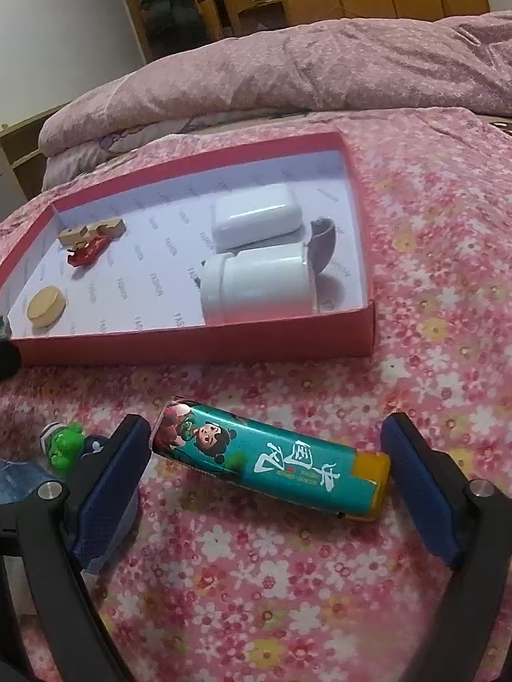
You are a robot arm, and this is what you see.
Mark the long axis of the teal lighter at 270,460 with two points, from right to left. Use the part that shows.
386,490 and 157,419
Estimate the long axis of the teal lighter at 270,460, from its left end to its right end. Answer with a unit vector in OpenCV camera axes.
x=0.94, y=0.25, z=-0.25
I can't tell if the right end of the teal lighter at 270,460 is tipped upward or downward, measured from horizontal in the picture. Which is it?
Down.
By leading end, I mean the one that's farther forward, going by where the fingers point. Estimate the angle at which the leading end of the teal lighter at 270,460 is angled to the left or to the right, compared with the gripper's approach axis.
73 degrees left.
